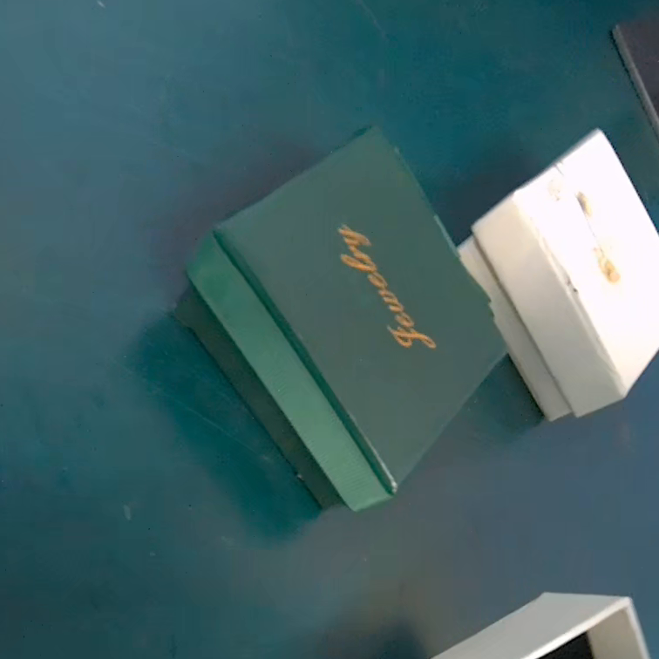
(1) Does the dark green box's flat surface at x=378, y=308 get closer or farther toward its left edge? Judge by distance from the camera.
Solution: Closer
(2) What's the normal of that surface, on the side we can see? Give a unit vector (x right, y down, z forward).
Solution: x=0.59, y=-0.42, z=-0.69
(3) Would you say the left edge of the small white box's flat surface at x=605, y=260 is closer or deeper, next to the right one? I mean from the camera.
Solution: Closer
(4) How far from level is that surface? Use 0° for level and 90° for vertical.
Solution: 1°
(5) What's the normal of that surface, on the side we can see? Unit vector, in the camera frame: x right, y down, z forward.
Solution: x=0.58, y=-0.41, z=-0.70
